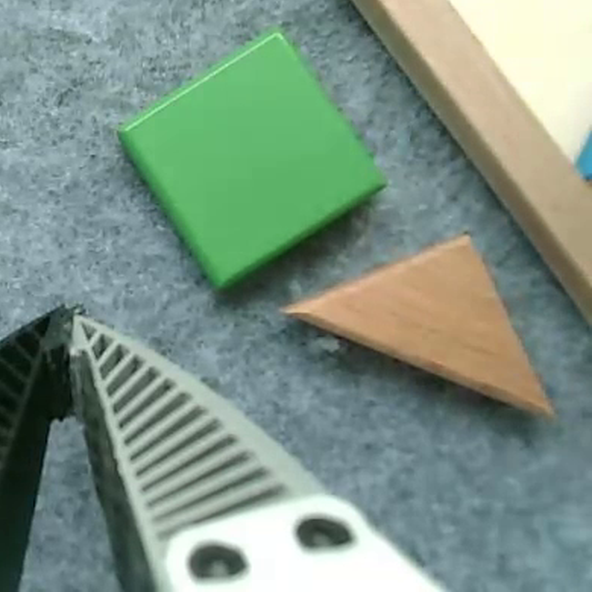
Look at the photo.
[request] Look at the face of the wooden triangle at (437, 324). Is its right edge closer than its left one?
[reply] No
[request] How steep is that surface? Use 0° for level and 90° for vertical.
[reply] 4 deg
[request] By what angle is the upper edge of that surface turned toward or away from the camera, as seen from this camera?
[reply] Toward the camera by 2 deg
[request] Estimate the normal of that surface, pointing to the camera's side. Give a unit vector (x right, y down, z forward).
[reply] [0.22, 0.00, -0.98]
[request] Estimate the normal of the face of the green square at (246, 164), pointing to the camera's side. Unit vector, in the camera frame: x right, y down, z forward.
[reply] [0.19, 0.01, -0.98]
